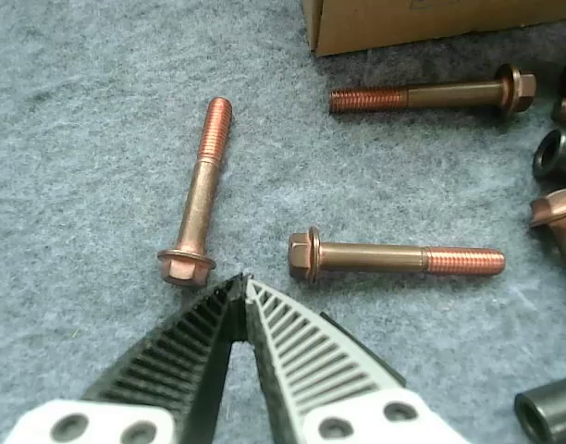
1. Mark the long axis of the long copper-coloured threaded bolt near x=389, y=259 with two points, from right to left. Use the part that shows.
x=504, y=263 and x=289, y=255
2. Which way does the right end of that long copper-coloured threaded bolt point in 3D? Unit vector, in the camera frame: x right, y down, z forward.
[1.00, 0.04, 0.09]
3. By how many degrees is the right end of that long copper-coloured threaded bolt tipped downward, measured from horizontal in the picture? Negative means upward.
2
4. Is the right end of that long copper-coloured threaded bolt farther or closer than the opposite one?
Farther.
